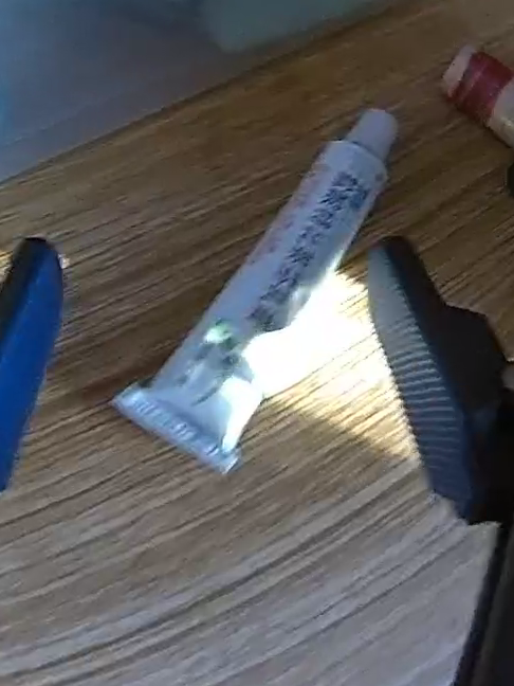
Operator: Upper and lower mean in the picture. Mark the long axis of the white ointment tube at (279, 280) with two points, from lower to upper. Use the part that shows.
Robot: (166, 443) and (384, 111)
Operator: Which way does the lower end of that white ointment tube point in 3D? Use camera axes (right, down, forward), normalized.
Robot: x=-0.53, y=0.82, z=-0.20
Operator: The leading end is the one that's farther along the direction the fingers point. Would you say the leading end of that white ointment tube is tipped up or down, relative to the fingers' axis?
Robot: Up.
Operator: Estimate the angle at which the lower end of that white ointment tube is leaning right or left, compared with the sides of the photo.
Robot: 33° left.
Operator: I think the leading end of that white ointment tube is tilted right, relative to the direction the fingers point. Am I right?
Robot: Yes.
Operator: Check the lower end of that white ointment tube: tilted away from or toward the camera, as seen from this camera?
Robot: Toward the camera.
